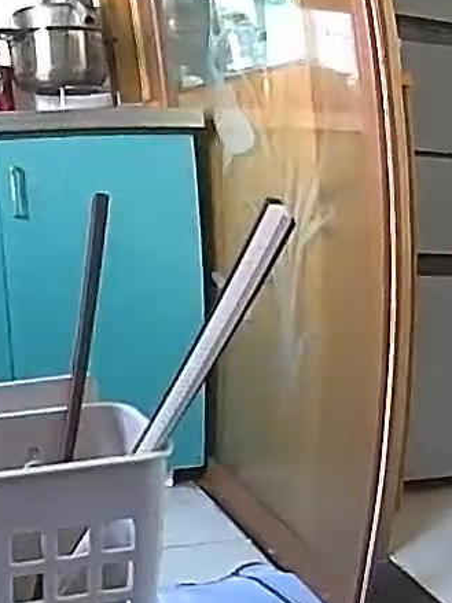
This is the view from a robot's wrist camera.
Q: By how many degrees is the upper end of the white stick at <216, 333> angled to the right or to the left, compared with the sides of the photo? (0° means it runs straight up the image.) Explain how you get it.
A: Ends: upper <285, 206>; lower <141, 458>
Result: 30 degrees right.
